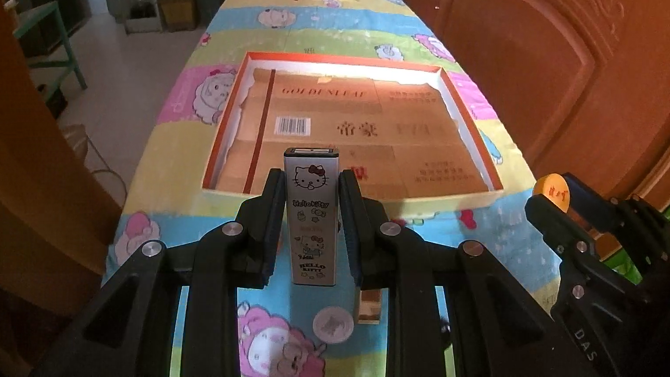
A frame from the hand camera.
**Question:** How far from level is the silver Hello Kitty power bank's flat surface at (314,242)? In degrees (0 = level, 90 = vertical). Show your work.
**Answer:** Normal (right, down, forward): [0.01, 0.41, -0.91]
Up: [0.10, -0.53, -0.84]
Result: 56°.

